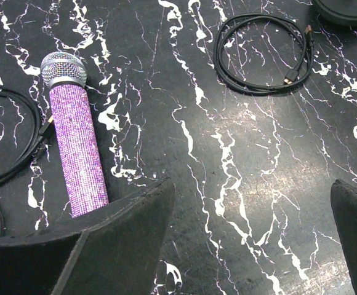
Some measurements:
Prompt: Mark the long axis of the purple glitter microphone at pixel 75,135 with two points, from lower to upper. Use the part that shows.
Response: 91,213 and 59,52

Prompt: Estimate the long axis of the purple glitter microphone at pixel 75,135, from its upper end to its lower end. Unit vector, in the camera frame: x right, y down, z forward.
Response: (0.26, 0.90, -0.35)

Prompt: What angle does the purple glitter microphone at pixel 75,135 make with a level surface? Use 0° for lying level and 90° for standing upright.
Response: 3°

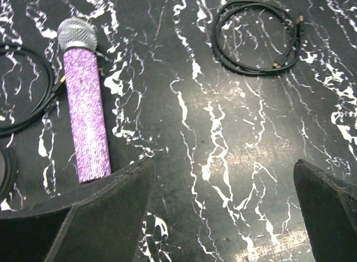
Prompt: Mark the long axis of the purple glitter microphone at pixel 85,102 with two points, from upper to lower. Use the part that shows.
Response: 75,17 and 95,180

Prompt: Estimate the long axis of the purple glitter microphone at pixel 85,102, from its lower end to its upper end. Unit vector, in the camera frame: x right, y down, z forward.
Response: (-0.20, -0.94, 0.27)

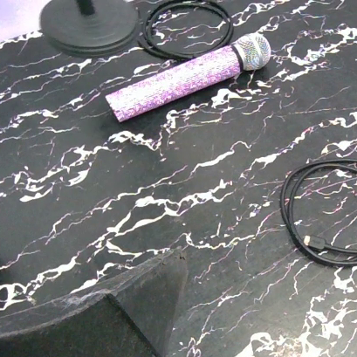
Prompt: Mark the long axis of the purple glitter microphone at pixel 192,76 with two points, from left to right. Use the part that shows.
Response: 111,109 and 270,45

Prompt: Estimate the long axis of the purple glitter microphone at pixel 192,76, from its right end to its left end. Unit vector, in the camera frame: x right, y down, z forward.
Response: (-0.89, 0.46, -0.06)

